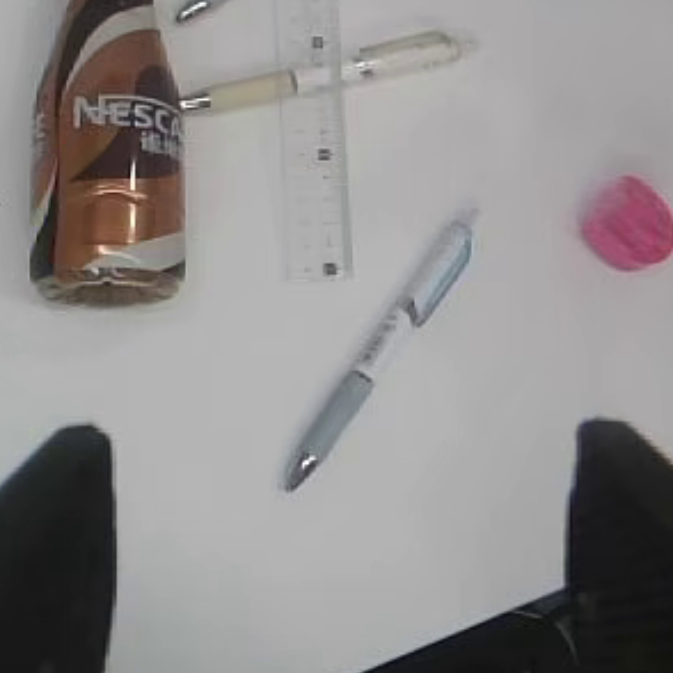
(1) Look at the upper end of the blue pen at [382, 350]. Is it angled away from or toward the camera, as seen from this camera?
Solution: away
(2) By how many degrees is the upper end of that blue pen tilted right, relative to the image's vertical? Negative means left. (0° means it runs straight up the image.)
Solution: 36
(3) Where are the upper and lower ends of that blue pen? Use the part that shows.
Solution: [480, 216] and [282, 487]
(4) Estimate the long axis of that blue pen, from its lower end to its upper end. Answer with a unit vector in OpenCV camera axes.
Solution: [0.58, -0.76, 0.31]
